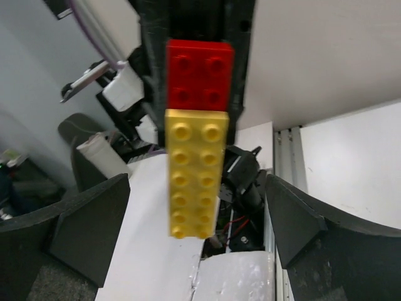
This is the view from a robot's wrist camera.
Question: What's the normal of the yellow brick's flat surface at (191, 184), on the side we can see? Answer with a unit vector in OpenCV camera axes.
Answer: x=0.01, y=0.53, z=-0.85

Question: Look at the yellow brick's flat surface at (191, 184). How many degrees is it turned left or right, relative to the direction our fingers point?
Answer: Right by 2 deg.

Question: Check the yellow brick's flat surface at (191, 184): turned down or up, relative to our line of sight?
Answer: Down.

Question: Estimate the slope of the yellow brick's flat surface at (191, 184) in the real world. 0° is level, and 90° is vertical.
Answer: 89 deg.

